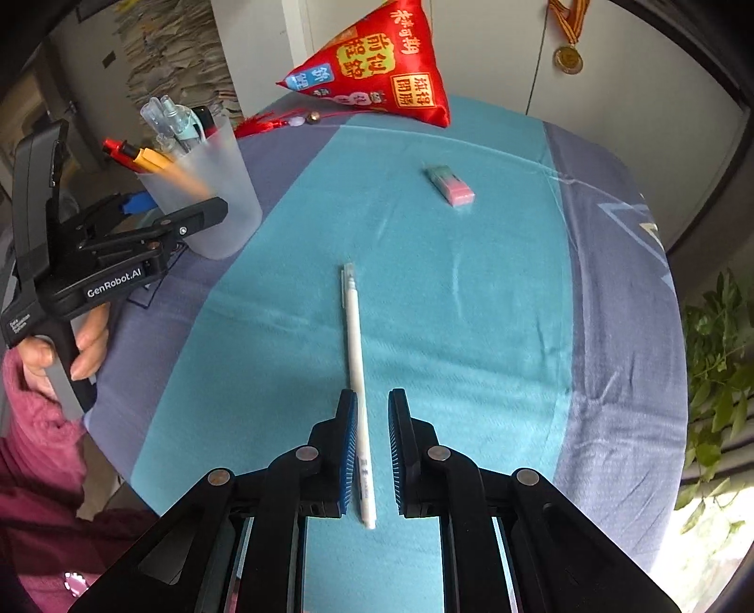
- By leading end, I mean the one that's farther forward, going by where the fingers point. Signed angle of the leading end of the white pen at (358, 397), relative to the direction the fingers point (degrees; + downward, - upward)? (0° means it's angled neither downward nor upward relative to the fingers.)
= -49
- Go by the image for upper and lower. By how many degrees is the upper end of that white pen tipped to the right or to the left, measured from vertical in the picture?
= to the left by 5 degrees
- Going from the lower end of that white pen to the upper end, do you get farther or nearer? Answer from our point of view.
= farther
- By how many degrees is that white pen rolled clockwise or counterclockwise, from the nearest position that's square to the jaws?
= counterclockwise by 8 degrees
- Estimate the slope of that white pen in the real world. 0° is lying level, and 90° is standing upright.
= 0 degrees
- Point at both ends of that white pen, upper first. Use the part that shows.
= (348, 262) and (371, 529)
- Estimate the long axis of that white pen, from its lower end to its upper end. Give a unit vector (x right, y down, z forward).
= (-0.10, -0.87, 0.49)
